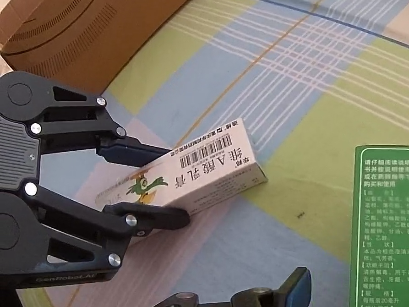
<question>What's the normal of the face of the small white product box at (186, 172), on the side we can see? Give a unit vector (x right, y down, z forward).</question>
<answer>x=-0.40, y=-0.46, z=-0.79</answer>
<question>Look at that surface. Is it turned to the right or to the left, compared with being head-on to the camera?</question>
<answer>Left.</answer>
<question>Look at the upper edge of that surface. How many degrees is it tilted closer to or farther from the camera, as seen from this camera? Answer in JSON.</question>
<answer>{"direction": "farther", "degrees": 28}</answer>
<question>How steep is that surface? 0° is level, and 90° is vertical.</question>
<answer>4°.</answer>
